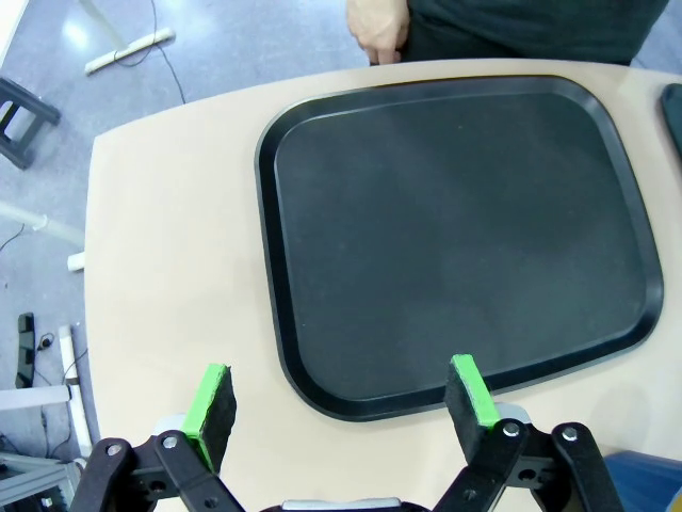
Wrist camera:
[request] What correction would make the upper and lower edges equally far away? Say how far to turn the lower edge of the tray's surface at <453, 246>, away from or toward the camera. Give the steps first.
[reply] Normal (right, down, forward): [-0.06, -0.20, -0.98]
Result: Turn it away from the camera by 13 degrees.
